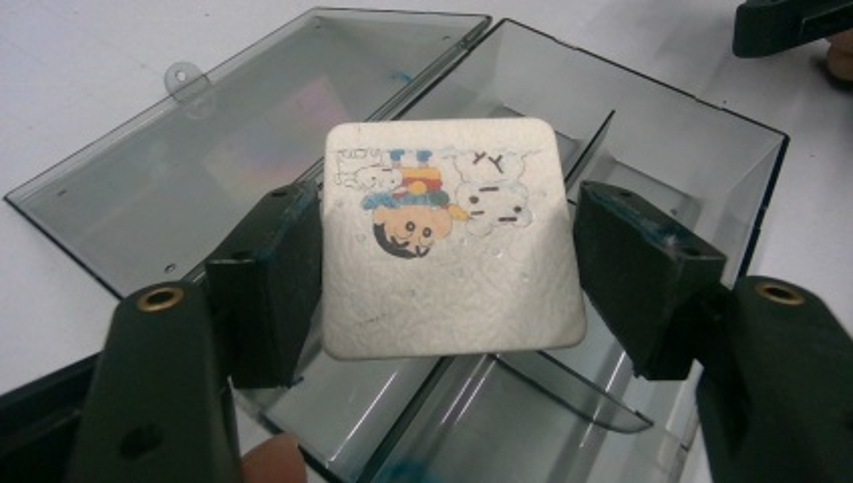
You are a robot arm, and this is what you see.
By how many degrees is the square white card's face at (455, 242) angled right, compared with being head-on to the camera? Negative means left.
5

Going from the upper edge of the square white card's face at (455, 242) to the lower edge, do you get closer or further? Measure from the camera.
closer

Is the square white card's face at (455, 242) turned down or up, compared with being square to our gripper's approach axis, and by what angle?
up by 38 degrees

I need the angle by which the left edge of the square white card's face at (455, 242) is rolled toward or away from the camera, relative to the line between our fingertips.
toward by 1 degree

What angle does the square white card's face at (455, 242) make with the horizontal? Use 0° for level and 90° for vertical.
12 degrees

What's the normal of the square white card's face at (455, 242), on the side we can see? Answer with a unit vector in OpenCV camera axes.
x=0.01, y=-0.35, z=-0.94

